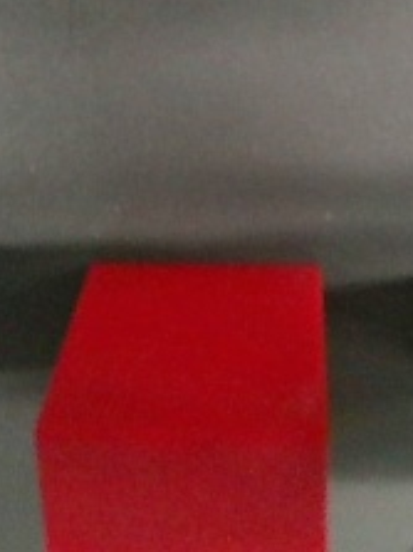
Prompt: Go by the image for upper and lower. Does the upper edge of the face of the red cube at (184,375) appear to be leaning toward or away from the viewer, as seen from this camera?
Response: Away from the viewer.

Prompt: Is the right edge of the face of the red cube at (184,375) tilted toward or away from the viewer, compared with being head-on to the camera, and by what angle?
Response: Toward the viewer by 3°.

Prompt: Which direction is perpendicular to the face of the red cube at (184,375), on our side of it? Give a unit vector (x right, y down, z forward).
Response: [-0.02, -0.74, -0.67]

